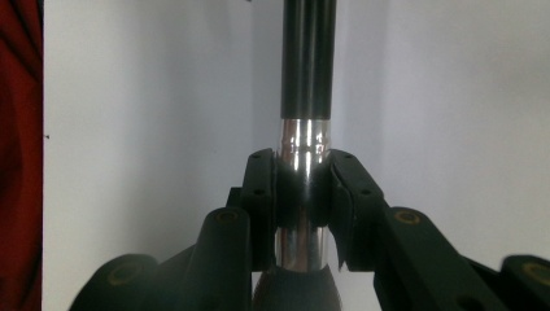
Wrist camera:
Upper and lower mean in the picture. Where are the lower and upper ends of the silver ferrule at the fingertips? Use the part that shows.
[298, 271] and [306, 119]
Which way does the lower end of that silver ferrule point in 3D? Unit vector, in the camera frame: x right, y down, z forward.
[-0.03, 0.99, 0.16]
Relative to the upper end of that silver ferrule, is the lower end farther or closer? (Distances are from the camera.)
farther
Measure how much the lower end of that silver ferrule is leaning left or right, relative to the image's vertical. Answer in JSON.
{"direction": "left", "degrees": 3}
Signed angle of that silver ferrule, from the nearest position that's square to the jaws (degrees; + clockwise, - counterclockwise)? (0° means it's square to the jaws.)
1
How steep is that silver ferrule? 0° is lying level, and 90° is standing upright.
6°
